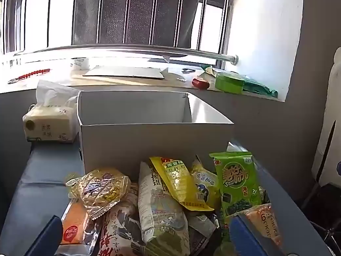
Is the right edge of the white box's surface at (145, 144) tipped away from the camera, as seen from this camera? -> yes
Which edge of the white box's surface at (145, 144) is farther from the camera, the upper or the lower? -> the lower edge
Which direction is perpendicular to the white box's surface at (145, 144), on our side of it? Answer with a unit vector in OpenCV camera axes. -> (0.32, 0.44, -0.84)
